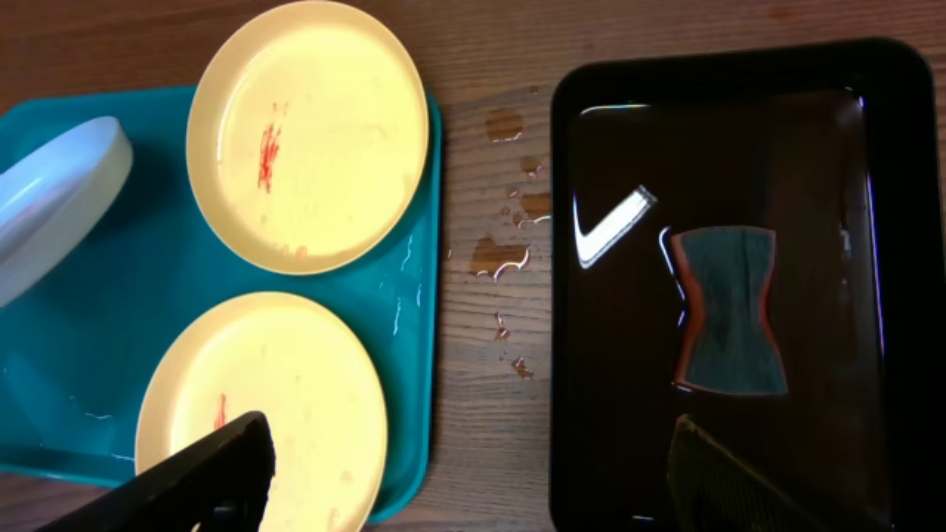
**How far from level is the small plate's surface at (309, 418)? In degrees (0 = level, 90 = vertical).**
2°.

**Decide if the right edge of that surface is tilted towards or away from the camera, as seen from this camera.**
Towards.

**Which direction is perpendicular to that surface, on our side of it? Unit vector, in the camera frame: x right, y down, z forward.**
x=-0.22, y=-0.13, z=-0.97

